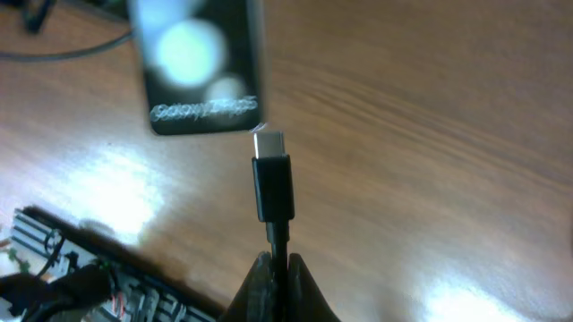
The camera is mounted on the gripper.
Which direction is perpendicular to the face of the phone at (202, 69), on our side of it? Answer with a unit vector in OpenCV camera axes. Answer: (-0.19, 0.18, -0.96)
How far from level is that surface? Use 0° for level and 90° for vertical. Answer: 6 degrees.
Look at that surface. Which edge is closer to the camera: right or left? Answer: Right.
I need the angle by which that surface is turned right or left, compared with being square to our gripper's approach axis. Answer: Left by 11 degrees.
